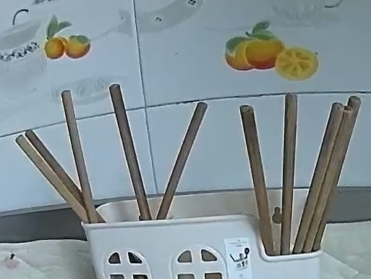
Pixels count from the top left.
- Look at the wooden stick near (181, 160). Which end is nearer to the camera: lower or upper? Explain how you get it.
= Ends: upper (203, 101); lower (160, 219)
Axis, lower to upper (right, down, forward): (0.32, -0.91, -0.27)
Result: The upper end.
